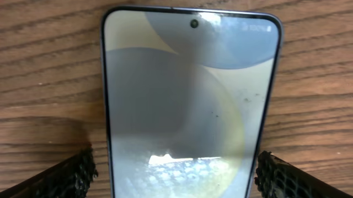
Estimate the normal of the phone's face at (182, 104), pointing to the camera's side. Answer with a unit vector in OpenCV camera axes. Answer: [0.04, 0.29, -0.96]
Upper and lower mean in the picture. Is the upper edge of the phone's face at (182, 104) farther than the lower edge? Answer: Nope.
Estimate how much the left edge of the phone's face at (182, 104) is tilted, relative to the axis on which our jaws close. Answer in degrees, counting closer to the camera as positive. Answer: 3
